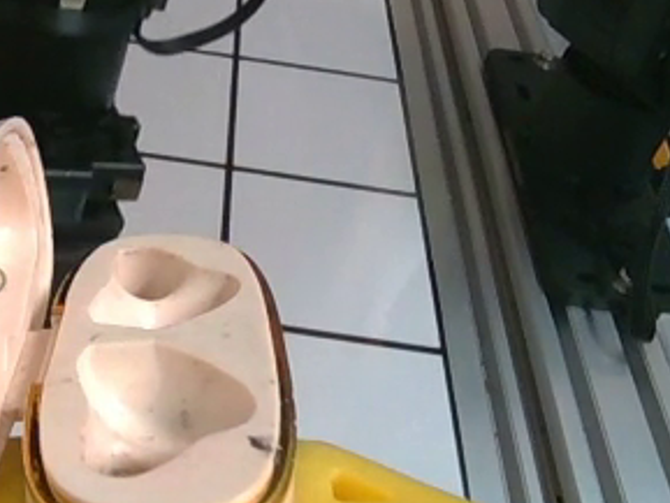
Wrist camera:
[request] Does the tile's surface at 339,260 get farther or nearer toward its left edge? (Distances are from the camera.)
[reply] nearer
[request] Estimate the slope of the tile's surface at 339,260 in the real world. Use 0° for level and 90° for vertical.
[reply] 0°
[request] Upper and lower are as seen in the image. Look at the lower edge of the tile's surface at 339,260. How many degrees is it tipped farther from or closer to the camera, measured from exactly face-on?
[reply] closer by 43°
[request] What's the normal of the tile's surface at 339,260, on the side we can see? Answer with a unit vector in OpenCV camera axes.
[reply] x=0.24, y=-0.67, z=-0.70
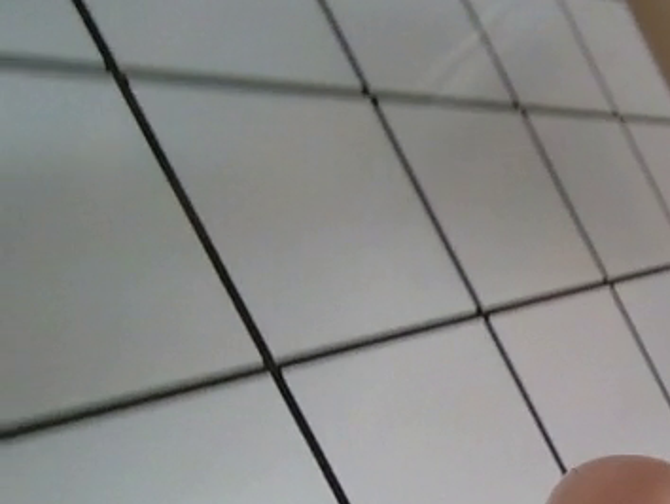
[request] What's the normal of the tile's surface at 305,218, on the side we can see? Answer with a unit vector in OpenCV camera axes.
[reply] x=0.49, y=-0.51, z=-0.71
